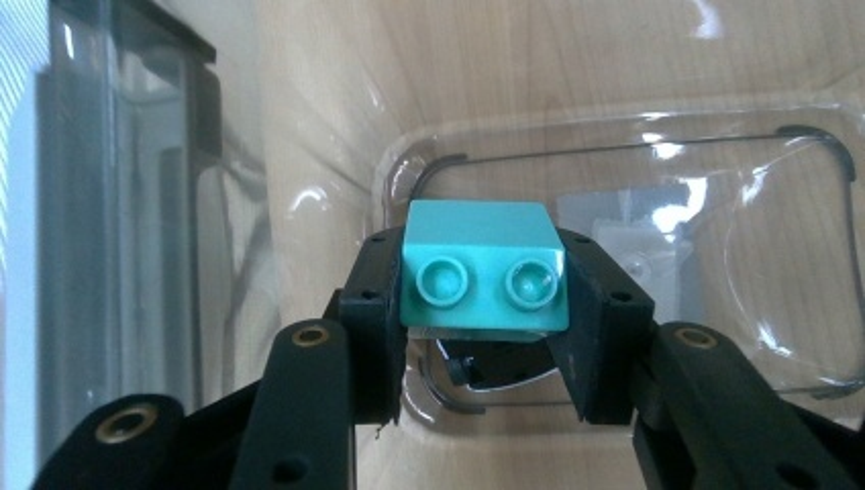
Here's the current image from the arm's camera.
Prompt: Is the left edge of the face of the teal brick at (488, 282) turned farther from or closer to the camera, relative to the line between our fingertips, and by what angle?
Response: farther from the camera by 2 deg

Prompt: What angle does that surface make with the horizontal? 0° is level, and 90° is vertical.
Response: 4 deg

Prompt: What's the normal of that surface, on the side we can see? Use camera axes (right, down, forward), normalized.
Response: x=-0.03, y=-0.04, z=-1.00

